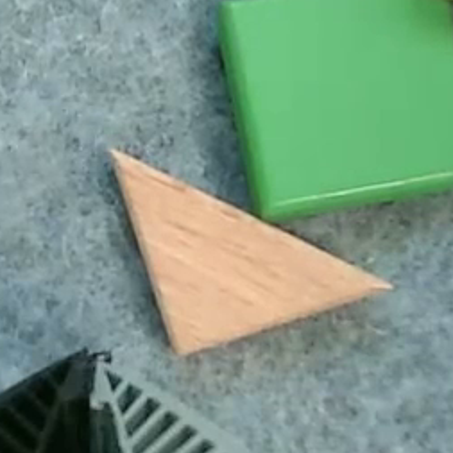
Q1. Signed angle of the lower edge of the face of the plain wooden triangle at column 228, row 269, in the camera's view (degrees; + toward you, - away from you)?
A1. 3

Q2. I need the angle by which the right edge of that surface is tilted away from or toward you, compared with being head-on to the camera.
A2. away from me by 4°

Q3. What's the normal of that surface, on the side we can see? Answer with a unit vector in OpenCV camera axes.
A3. (0.06, -0.10, -0.99)

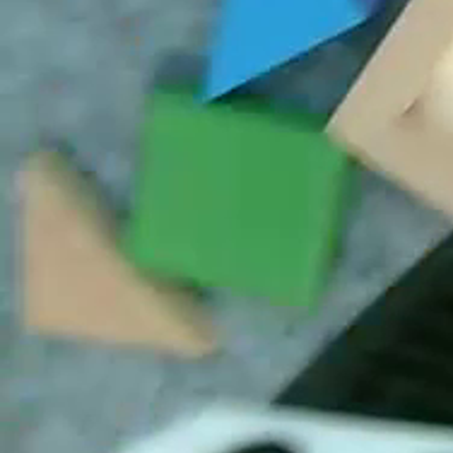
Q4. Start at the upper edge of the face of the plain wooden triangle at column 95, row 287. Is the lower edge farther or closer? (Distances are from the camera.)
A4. farther

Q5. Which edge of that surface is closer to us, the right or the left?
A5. the right edge

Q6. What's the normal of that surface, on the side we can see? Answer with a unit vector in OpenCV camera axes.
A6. (-0.45, 0.43, -0.78)

